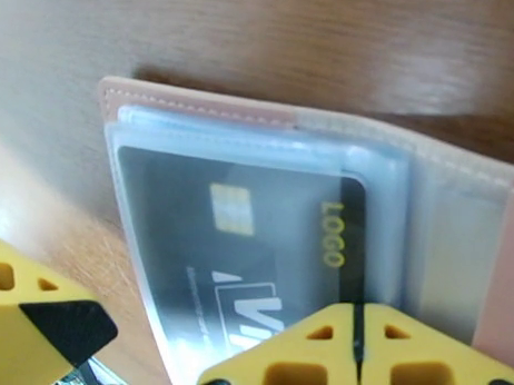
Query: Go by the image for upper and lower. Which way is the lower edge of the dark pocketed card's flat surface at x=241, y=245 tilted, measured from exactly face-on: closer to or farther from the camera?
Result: Farther from the camera
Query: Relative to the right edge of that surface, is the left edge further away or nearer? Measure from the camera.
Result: Further away
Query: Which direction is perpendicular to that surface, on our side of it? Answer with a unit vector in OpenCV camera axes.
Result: x=-0.43, y=0.45, z=-0.78
